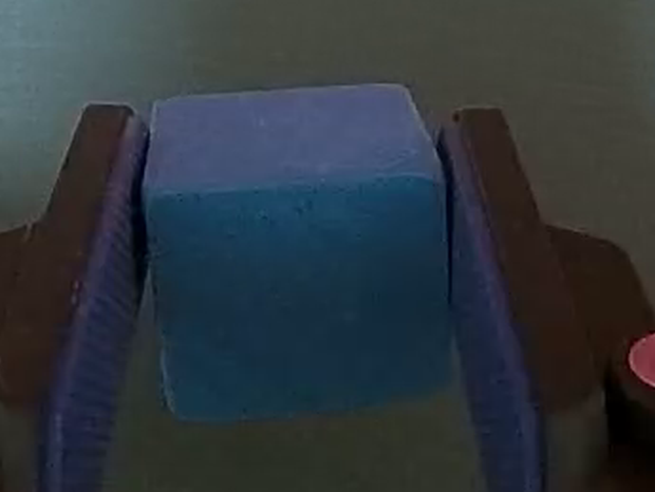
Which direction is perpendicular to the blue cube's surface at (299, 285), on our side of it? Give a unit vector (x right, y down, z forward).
x=0.10, y=0.45, z=-0.89
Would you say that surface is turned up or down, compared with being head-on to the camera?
down
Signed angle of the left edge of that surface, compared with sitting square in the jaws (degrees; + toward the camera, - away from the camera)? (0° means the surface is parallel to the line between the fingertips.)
4
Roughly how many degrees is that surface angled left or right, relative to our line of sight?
5 degrees right
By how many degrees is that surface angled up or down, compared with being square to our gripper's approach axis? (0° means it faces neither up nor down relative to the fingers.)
9 degrees up
